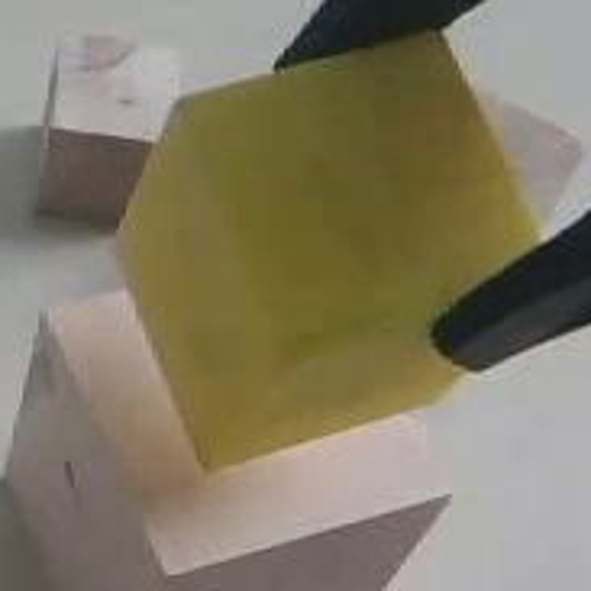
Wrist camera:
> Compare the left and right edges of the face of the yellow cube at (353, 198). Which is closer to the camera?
left
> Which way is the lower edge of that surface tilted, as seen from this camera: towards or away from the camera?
towards
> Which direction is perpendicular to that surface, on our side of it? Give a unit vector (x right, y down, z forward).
x=0.20, y=-0.31, z=-0.93
